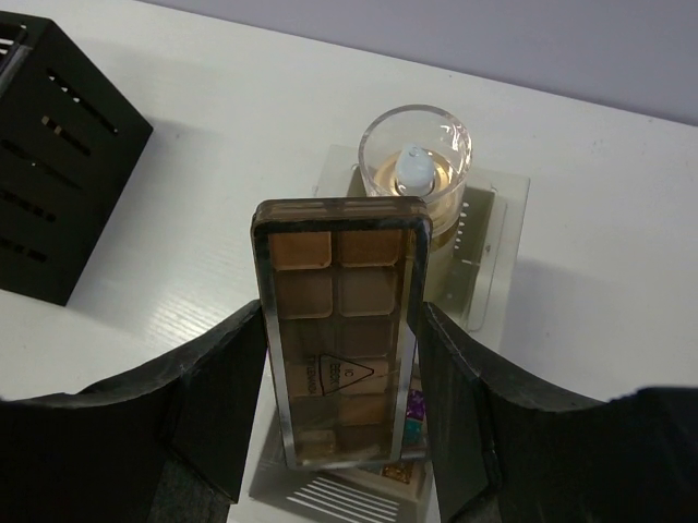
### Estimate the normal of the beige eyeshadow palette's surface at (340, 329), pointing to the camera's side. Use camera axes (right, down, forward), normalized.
[0.00, 0.58, -0.82]

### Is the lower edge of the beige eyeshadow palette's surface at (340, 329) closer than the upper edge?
nope

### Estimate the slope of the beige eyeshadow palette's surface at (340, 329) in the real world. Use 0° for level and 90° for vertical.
55°

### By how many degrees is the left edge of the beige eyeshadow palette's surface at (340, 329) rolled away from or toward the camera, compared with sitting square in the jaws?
1° toward

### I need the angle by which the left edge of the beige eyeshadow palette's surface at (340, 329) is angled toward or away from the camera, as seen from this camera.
1° away

